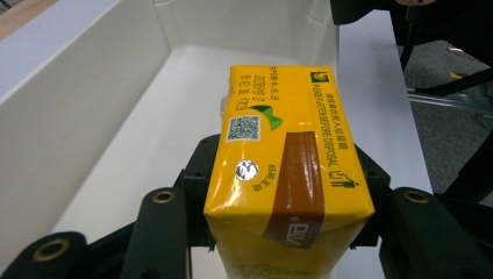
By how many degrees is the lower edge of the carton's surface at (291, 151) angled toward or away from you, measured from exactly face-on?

35 degrees toward

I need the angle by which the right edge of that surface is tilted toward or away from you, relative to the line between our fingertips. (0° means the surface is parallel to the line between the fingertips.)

1 degree toward

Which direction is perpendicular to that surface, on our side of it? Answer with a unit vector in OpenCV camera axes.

[-0.02, -0.60, -0.80]

